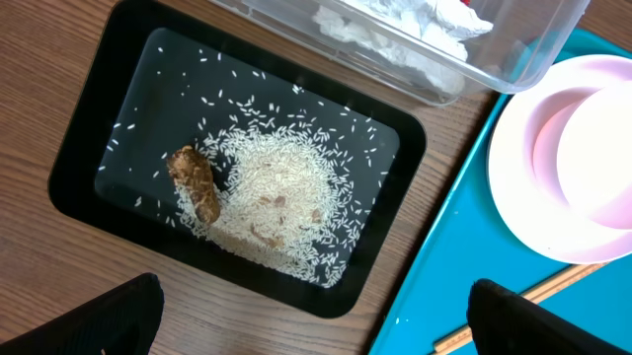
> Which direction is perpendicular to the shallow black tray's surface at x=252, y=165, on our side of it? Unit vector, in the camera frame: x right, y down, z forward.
(0.03, 0.09, -1.00)
